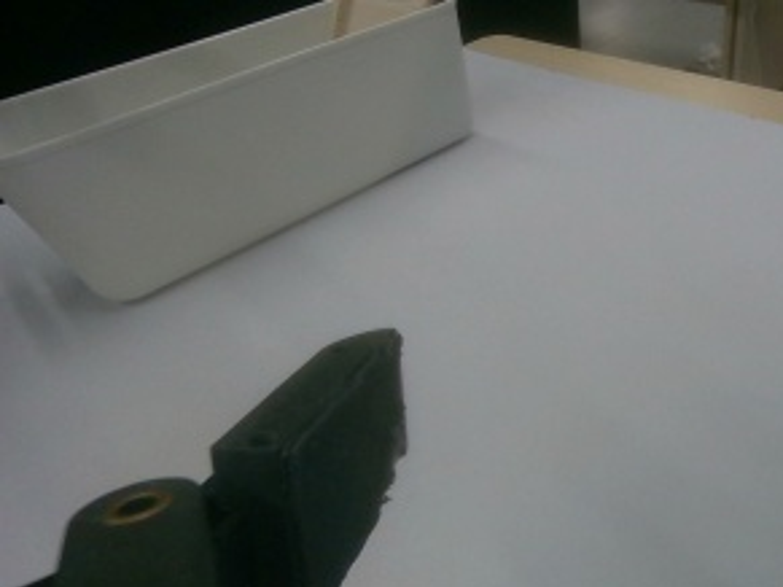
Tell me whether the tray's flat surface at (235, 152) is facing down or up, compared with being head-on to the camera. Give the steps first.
Normal (right, down, forward): [0.49, 0.43, -0.76]
Result: down

